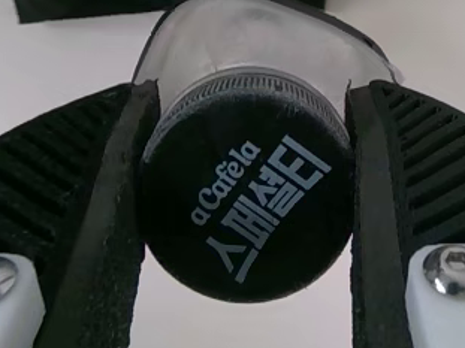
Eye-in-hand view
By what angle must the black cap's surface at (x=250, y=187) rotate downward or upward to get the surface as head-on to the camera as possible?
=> Turn it up by 26 degrees
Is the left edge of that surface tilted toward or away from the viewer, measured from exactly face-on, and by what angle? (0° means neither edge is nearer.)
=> Away by 3 degrees
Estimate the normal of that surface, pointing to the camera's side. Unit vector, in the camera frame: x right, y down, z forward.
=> (-0.08, 0.42, -0.90)
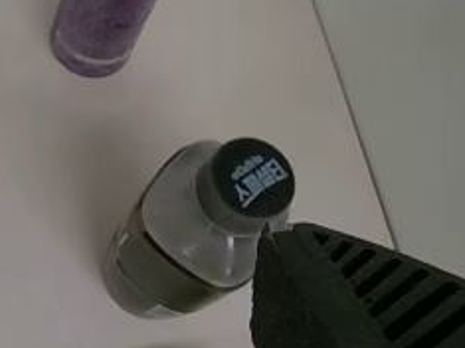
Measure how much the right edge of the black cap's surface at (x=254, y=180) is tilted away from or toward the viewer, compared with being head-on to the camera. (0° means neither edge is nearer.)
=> Away by 24 degrees
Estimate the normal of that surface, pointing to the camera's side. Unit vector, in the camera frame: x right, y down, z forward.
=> (0.36, -0.35, -0.86)
